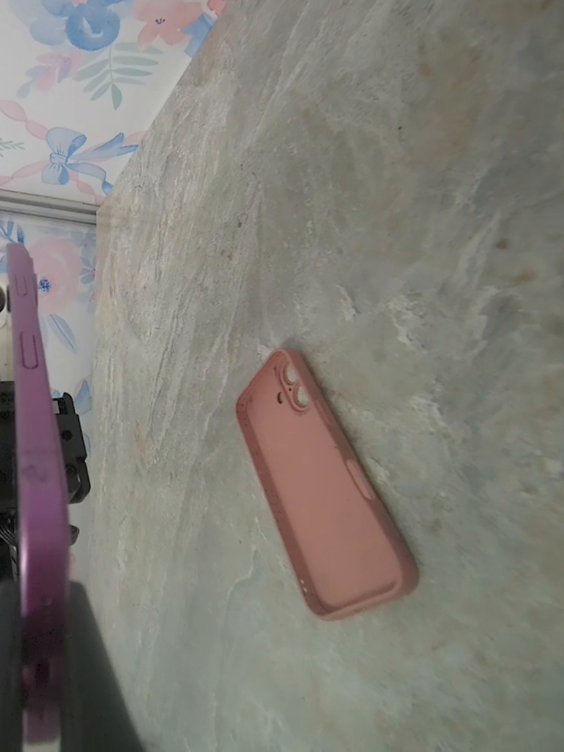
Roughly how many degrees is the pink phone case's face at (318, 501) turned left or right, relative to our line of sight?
left by 48°

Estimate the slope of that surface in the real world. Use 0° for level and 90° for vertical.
0°

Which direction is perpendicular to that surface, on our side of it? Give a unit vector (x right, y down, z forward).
[-0.78, -0.07, -0.63]

